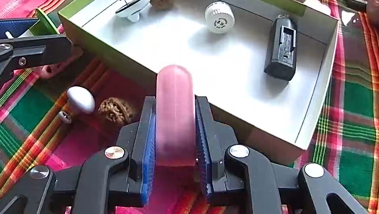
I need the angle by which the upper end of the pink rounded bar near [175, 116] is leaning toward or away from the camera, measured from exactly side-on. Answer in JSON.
{"direction": "away", "degrees": 6}
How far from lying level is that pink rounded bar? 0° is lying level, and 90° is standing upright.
23°.
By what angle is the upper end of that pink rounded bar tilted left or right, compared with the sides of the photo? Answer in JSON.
{"direction": "left", "degrees": 1}
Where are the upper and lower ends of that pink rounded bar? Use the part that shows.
[174, 65] and [177, 166]
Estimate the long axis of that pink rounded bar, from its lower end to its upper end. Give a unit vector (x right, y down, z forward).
x=-0.04, y=-0.99, z=0.13
